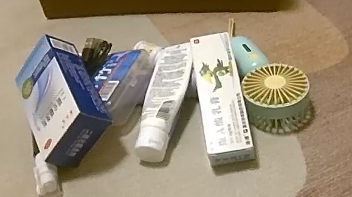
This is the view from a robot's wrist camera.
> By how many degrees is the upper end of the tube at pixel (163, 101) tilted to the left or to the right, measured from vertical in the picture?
To the right by 16°.
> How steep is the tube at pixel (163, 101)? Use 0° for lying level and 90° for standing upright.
3°.
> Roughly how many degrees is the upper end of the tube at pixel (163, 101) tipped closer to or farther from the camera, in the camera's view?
Farther from the camera by 42°.
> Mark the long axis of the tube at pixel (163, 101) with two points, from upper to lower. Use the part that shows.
(180, 41) and (146, 162)
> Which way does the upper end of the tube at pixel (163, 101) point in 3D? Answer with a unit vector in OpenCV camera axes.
x=0.18, y=-0.72, z=0.67
